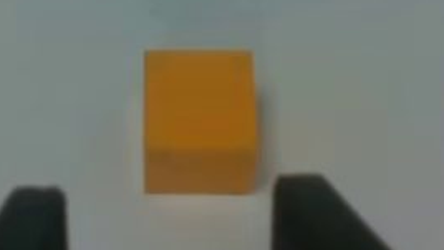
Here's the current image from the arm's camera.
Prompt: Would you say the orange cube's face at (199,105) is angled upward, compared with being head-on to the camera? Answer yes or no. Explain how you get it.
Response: Normal (right, down, forward): (0.08, -0.47, -0.88)
Result: Yes.

